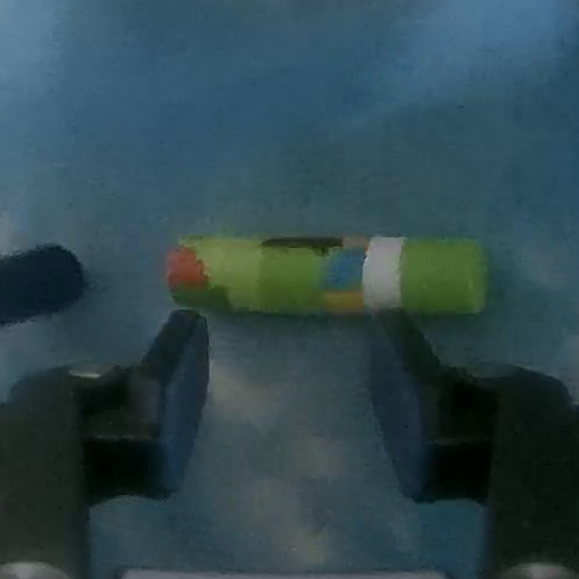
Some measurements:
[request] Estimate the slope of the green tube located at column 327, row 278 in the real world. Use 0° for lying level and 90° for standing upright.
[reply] 1°
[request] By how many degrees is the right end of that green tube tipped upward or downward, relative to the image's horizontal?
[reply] 0°
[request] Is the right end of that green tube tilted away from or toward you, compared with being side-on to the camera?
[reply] toward me
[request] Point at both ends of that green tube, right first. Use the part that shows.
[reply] column 488, row 277 and column 165, row 277
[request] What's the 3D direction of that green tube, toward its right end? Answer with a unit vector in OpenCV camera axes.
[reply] [0.92, 0.01, -0.40]
